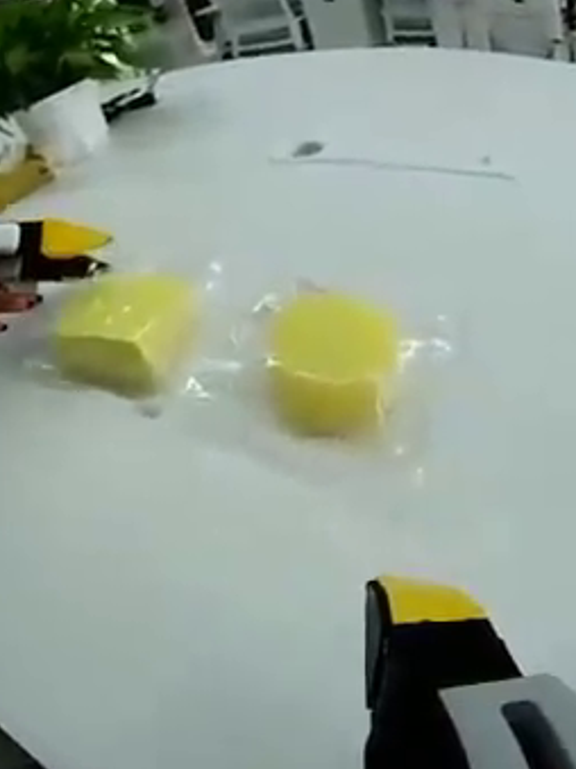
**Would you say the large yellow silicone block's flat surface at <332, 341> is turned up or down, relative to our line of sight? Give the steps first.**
Normal (right, down, forward): x=-0.19, y=-0.60, z=-0.78
Result: up

